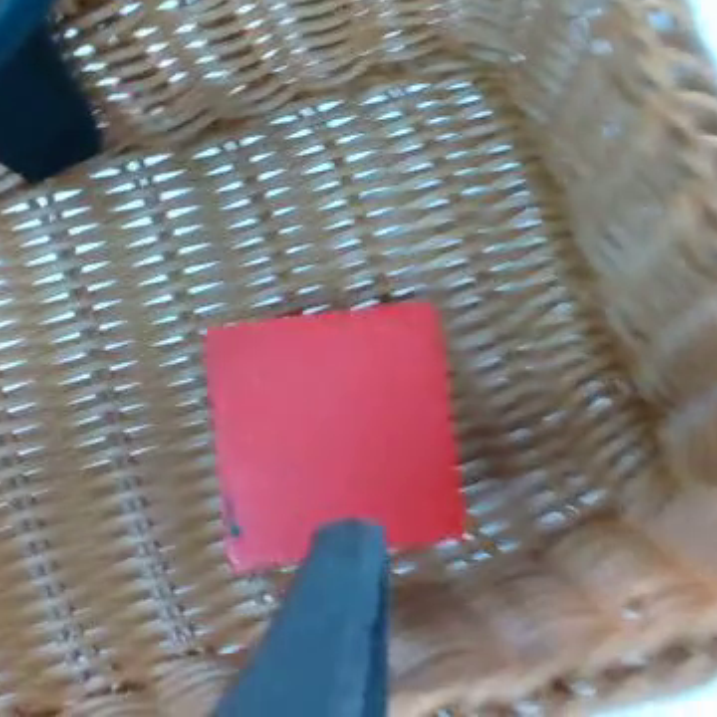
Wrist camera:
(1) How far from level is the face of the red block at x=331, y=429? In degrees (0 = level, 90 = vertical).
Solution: 7°
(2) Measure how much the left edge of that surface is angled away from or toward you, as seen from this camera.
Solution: away from me by 2°
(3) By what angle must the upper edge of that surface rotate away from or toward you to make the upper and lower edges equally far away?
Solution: turn it toward me by 7°
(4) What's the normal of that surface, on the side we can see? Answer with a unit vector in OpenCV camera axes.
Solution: (-0.01, -0.17, -0.98)
